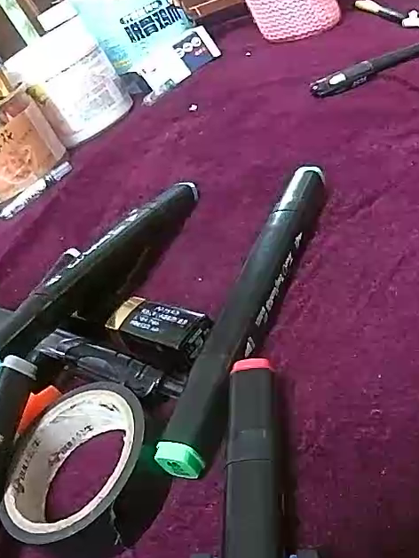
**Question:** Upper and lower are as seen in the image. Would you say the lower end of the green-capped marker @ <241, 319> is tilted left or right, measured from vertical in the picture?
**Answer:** left

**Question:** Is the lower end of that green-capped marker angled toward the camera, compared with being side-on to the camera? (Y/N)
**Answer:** Y

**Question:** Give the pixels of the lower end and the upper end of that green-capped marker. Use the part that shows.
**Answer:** <170, 475> and <315, 166>

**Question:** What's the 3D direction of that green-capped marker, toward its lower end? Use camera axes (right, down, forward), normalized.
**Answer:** (-0.36, 0.66, -0.65)

